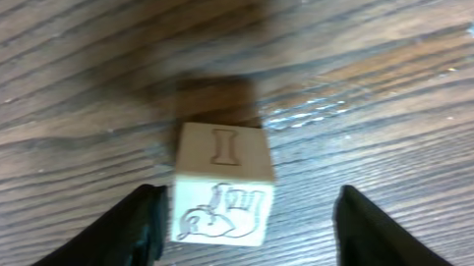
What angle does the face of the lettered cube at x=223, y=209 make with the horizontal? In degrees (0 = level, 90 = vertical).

1 degree

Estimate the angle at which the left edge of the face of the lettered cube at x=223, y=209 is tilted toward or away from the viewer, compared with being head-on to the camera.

2 degrees toward the viewer

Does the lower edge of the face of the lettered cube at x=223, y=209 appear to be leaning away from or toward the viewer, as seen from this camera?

Away from the viewer

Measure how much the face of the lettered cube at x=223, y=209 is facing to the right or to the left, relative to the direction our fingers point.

4 degrees to the right

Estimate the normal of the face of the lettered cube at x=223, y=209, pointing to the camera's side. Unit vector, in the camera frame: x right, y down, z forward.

x=0.05, y=0.50, z=-0.86

